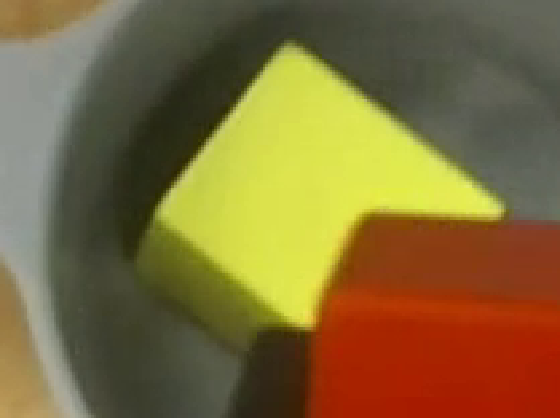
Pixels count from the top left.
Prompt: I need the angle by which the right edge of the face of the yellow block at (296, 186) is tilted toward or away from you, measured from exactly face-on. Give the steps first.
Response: Normal (right, down, forward): x=-0.02, y=-0.14, z=-0.99
Result: toward by 1 degree

